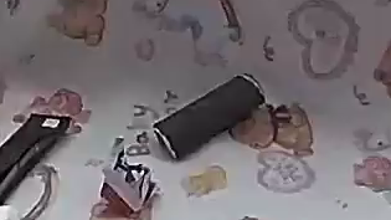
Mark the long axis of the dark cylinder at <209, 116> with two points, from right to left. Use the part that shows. <260, 86> and <158, 146>
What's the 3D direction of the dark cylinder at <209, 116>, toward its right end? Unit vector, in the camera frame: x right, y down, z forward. x=0.81, y=-0.47, z=0.35
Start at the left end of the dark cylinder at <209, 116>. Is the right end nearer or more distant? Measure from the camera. more distant
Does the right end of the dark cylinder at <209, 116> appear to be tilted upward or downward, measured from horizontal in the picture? upward
